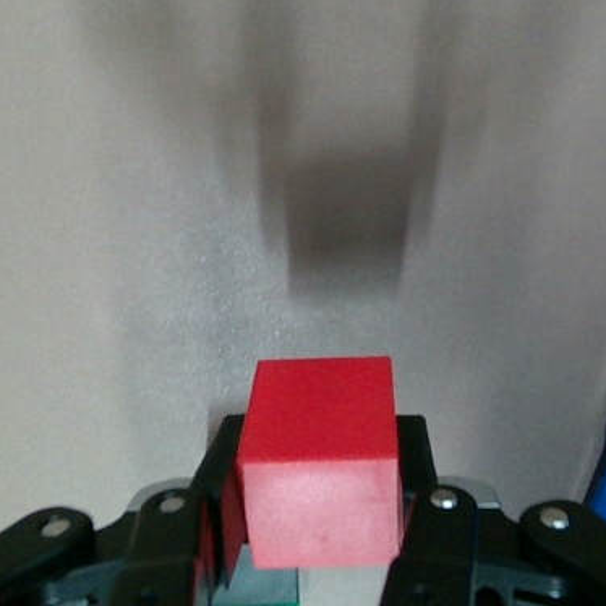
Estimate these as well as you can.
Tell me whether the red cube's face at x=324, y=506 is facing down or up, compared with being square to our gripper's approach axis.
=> down
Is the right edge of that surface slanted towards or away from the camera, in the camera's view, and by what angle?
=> towards the camera by 6 degrees
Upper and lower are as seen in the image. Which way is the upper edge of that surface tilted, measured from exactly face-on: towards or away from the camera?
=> towards the camera
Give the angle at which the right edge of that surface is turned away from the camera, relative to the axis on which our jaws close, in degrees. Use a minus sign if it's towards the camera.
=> -2
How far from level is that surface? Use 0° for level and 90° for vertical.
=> 8 degrees
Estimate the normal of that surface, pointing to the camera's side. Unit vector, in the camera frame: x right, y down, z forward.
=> [-0.11, 0.47, -0.88]
